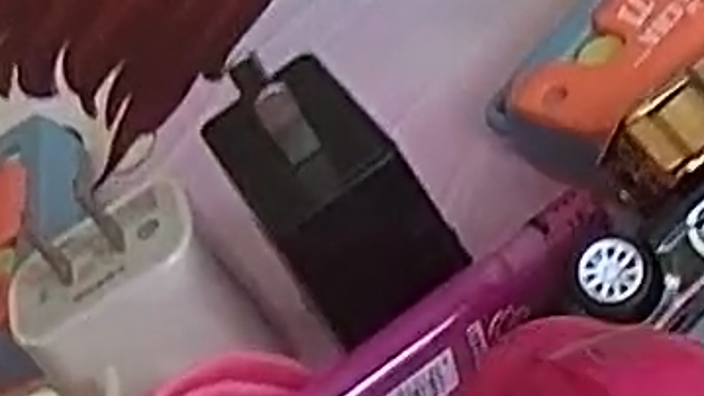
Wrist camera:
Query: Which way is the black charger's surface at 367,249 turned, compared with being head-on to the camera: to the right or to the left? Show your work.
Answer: Normal (right, down, forward): [0.41, 0.51, -0.76]
Result: To the right
